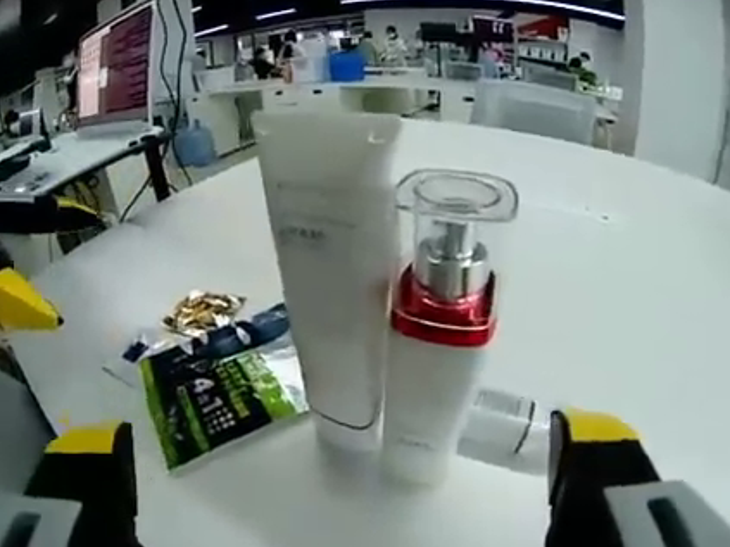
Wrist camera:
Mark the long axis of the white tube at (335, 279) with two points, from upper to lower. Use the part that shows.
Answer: (325, 107) and (347, 451)
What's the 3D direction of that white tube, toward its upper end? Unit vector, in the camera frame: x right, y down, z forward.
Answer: [-0.02, -0.87, -0.49]
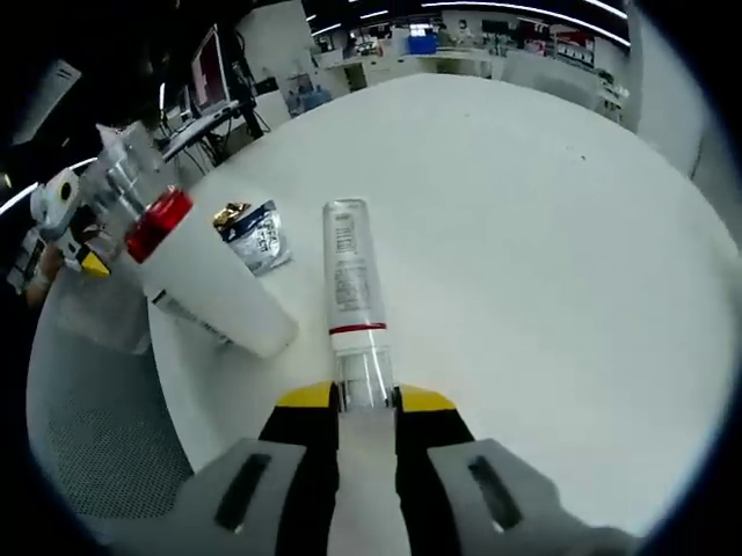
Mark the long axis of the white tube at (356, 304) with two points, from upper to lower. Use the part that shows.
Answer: (343, 199) and (371, 409)
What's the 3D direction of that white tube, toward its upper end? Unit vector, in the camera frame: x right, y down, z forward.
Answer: [-0.14, -0.91, 0.39]
